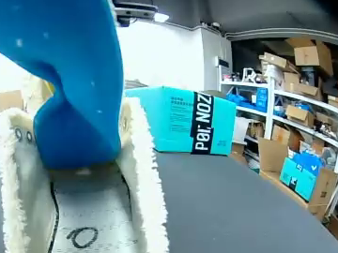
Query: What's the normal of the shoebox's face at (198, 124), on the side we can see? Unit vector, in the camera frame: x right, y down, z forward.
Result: [0.48, 0.16, -0.87]
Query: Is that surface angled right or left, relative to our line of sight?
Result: right
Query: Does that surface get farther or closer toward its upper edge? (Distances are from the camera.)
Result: closer
